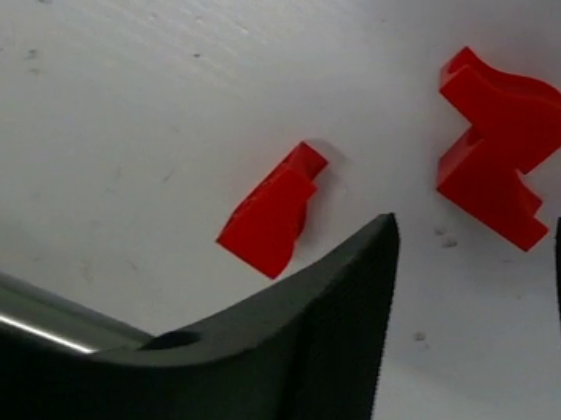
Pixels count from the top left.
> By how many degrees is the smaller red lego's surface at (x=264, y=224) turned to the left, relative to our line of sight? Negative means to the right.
15
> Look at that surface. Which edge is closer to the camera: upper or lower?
The upper edge.
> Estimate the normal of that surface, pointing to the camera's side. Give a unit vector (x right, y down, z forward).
(-0.21, 0.46, -0.86)
